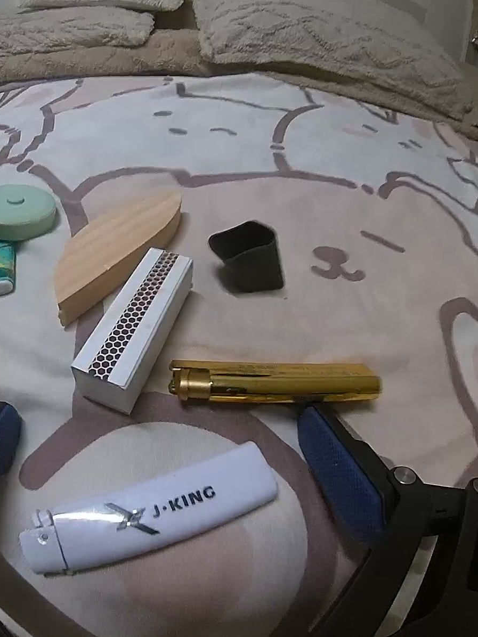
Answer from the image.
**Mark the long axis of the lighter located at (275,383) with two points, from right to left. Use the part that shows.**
(381,380) and (169,381)

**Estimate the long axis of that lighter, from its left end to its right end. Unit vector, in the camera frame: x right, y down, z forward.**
(0.99, 0.03, 0.15)

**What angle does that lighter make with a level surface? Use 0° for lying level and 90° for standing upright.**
2 degrees

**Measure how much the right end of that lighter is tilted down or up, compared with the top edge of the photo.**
0 degrees

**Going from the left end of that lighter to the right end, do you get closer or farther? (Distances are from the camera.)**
farther

